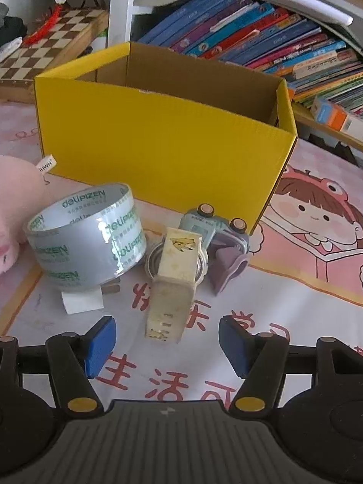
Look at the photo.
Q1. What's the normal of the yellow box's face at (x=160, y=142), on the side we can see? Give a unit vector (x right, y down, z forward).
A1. x=-0.28, y=0.71, z=-0.65

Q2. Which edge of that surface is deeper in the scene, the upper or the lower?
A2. Lower.

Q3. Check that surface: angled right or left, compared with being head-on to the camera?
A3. Left.

